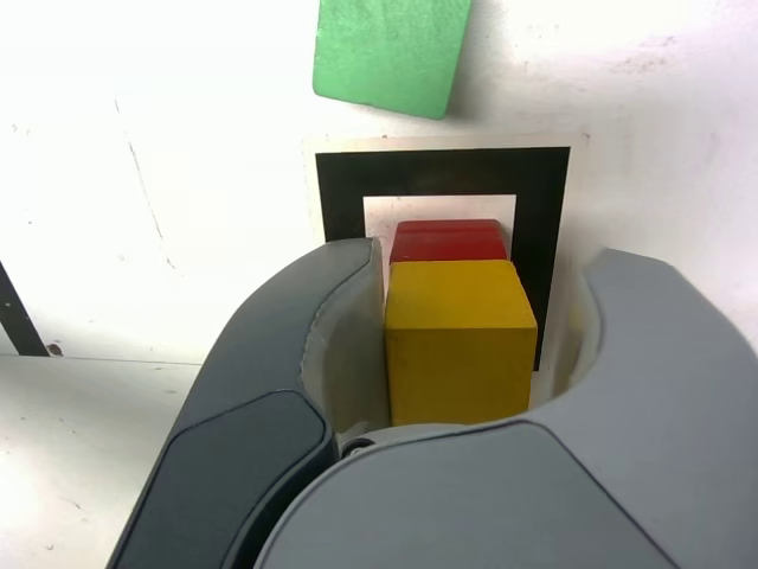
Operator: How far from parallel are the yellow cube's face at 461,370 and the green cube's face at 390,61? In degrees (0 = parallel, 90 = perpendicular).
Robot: 6 degrees.
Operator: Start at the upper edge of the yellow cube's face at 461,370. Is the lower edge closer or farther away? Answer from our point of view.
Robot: Farther away.
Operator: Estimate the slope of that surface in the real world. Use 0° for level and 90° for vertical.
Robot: 6 degrees.
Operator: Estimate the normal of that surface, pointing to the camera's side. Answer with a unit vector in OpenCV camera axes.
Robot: [-0.09, 0.40, -0.91]
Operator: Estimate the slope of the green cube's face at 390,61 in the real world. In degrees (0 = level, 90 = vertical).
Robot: 0 degrees.
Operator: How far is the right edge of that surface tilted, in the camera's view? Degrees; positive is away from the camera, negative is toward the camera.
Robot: -6
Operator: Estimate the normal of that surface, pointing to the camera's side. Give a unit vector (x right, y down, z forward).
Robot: [-0.12, 0.49, -0.86]
